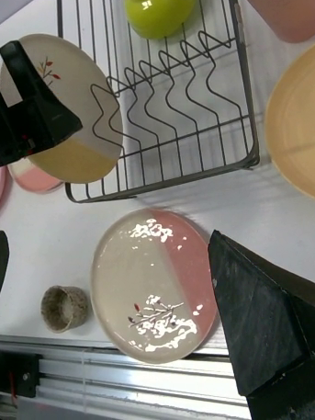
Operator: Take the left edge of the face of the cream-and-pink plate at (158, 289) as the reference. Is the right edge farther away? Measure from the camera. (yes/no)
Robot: no
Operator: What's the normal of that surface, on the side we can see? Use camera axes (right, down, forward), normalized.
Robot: [-0.52, -0.11, -0.85]
